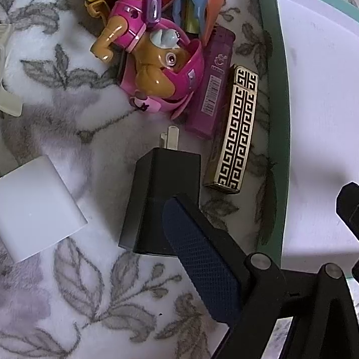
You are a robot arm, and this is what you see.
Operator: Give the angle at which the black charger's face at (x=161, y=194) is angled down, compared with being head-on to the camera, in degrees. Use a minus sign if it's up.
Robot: -6
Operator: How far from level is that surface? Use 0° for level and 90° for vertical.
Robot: 5 degrees.
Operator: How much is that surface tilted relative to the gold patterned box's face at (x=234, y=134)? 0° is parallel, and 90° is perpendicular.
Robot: 5 degrees.
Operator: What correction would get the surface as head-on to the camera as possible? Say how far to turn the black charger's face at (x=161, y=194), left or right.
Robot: Turn it 18 degrees left.
